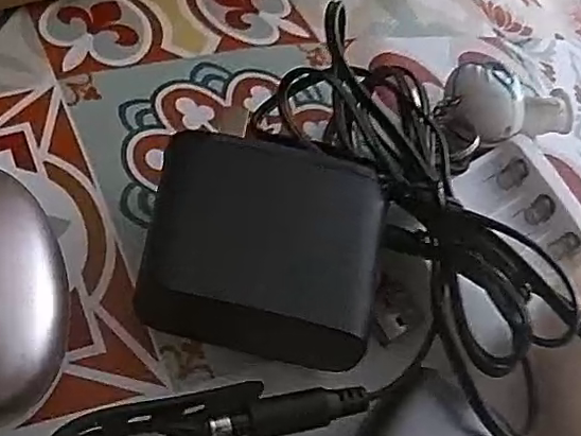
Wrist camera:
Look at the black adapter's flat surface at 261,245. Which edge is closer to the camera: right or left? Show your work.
Normal (right, down, forward): (0.21, -0.43, -0.88)
Result: The left edge
